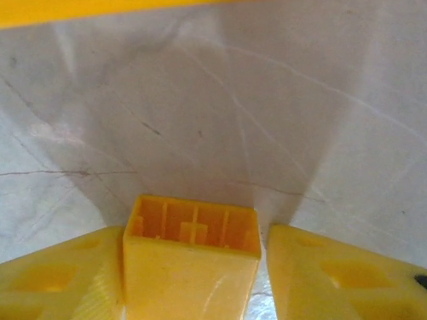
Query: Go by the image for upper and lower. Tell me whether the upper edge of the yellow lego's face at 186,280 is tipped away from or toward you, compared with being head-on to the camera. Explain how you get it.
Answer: Normal (right, down, forward): x=-0.02, y=0.49, z=-0.87
Result: toward me
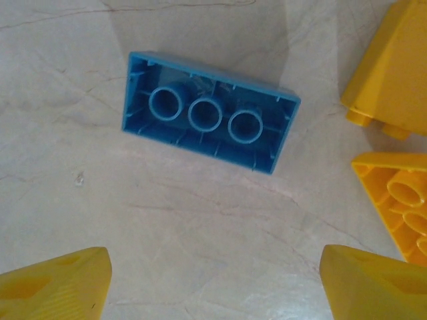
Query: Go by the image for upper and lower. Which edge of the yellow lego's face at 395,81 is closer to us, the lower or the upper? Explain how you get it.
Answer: Normal (right, down, forward): x=-0.19, y=0.39, z=-0.90
Result: the upper edge
